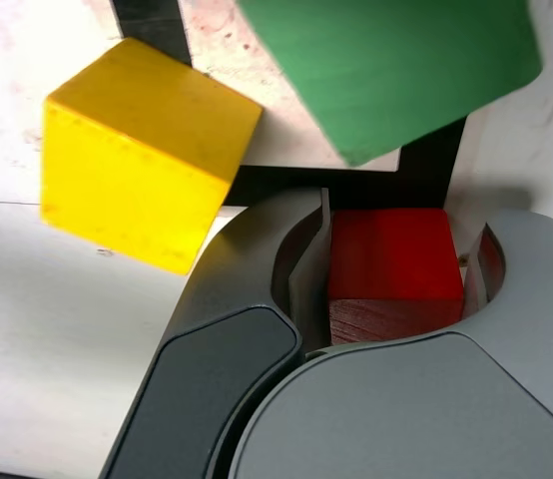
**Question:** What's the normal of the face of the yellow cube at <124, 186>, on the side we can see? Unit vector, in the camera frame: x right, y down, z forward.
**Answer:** [-0.19, 0.61, -0.77]

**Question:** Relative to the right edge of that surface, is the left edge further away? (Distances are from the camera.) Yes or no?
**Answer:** yes

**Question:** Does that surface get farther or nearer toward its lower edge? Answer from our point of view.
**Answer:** farther

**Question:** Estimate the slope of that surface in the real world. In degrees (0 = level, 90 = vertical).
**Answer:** 5 deg

